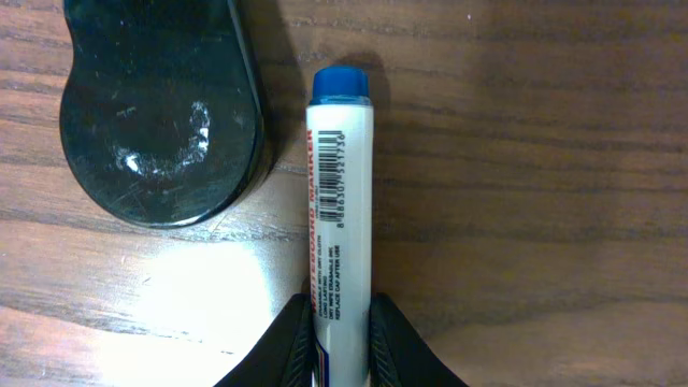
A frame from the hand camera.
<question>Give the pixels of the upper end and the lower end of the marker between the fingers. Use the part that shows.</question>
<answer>(342, 67) and (337, 386)</answer>
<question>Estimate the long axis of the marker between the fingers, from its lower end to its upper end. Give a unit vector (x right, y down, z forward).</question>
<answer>x=0.02, y=-0.99, z=-0.15</answer>
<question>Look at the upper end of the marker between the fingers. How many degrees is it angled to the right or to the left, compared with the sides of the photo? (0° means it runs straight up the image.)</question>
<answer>right by 1°</answer>
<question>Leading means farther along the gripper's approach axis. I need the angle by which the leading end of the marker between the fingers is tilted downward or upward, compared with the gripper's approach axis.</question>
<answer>up by 74°</answer>
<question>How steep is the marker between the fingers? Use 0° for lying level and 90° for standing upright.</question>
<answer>0°</answer>
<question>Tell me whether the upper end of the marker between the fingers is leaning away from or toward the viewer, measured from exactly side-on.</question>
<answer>toward</answer>
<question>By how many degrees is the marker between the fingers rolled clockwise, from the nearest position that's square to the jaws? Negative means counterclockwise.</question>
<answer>1</answer>
